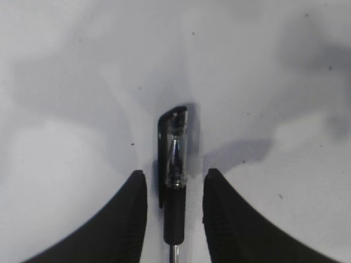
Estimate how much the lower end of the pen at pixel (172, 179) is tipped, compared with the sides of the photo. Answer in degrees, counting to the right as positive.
2

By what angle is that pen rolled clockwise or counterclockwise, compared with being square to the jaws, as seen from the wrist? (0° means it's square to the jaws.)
Counterclockwise by 2 degrees.

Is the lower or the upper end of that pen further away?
The lower end.

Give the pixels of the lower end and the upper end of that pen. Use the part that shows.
(175, 262) and (170, 106)

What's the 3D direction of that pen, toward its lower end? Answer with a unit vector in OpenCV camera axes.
x=0.03, y=0.95, z=0.30

